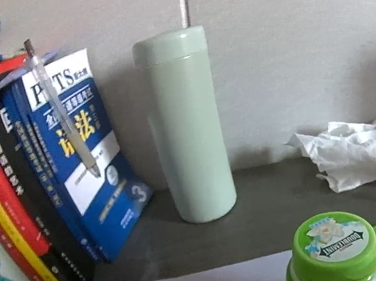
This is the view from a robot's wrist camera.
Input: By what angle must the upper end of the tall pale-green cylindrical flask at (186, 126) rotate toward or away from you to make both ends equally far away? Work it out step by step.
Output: Ends: upper (172, 31); lower (209, 221)
Axis, lower to upper (right, down, forward): (-0.22, -0.90, -0.37)
Result: Turn it 21 deg away from me.
